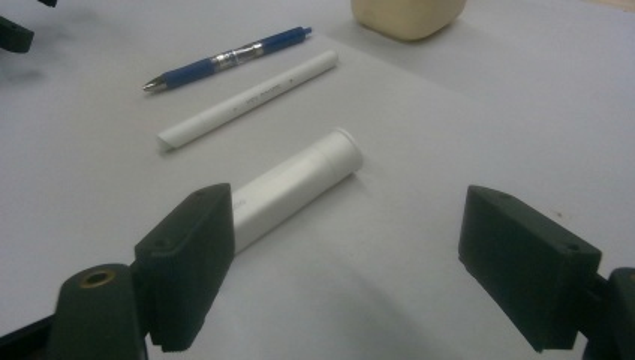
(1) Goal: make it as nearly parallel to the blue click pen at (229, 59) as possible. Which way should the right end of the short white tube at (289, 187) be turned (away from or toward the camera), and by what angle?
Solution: turn it 5 degrees away from the camera
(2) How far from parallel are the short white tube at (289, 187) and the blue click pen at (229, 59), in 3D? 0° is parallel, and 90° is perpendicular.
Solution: 8 degrees
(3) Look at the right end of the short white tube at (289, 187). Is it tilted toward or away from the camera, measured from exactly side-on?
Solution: away
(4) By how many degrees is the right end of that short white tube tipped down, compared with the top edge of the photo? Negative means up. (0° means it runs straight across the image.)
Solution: -34
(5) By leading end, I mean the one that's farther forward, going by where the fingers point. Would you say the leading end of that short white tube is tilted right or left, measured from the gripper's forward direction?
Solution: right
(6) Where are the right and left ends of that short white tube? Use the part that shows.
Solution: (355, 142) and (222, 233)
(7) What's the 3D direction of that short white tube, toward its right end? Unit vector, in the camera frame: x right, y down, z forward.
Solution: [0.79, -0.55, 0.27]
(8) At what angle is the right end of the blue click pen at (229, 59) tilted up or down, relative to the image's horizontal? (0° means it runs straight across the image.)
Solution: 19 degrees up
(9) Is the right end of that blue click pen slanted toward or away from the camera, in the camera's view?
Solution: away
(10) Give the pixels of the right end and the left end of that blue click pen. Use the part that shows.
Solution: (311, 30) and (144, 89)
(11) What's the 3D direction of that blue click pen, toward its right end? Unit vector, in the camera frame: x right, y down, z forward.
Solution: [0.81, -0.45, 0.36]
